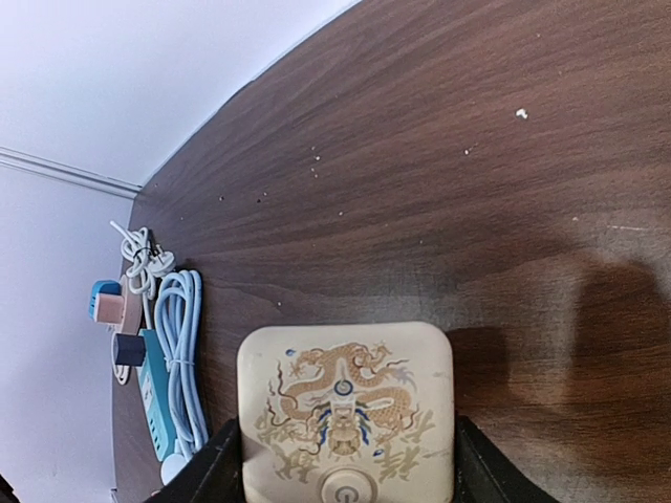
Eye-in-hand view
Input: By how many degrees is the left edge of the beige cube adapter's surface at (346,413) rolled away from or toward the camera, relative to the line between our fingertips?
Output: 1 deg away from the camera
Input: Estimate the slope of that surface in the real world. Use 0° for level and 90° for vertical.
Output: 43 deg
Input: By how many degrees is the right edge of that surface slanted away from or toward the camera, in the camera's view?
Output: 1 deg toward the camera
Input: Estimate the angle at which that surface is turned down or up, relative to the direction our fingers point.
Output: 42 deg up
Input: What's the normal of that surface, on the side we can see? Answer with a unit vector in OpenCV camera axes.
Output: [-0.04, -0.31, -0.95]
